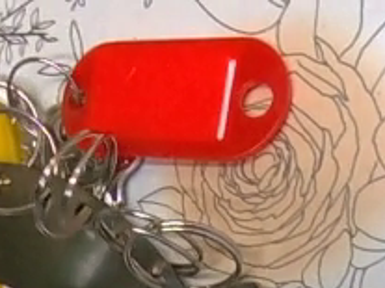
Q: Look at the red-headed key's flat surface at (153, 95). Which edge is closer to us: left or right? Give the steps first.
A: Normal (right, down, forward): (-0.46, -0.22, -0.86)
Result: the right edge
